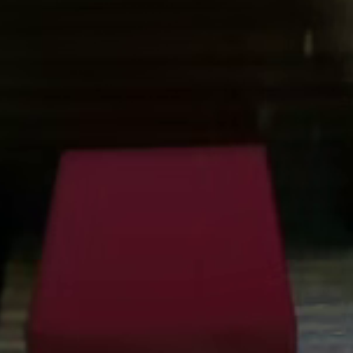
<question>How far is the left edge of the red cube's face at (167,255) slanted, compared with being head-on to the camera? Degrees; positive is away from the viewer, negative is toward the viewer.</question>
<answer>2</answer>
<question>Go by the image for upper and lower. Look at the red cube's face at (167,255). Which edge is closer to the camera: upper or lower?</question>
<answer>Lower</answer>
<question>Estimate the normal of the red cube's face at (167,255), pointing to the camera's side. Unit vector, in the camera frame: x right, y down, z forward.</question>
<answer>[-0.01, -0.72, -0.70]</answer>
